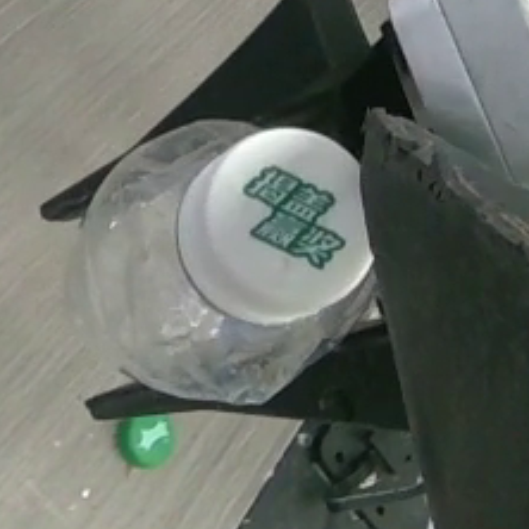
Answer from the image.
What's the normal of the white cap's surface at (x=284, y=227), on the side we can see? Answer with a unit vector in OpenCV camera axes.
x=0.17, y=0.03, z=-0.98
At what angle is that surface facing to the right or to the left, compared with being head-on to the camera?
11° right.
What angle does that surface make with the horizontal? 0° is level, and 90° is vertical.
33°.
